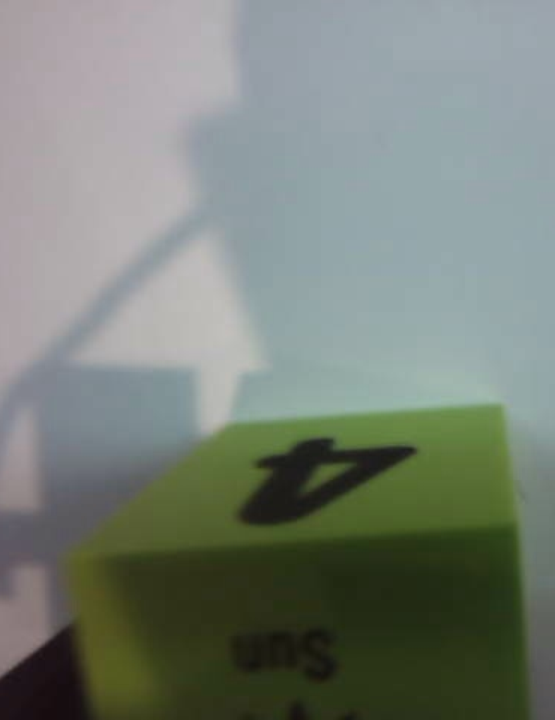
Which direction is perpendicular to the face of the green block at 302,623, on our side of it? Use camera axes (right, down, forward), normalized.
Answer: x=-0.24, y=0.17, z=-0.96
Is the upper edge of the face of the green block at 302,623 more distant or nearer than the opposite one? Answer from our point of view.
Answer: nearer
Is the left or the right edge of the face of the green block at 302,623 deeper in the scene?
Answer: left
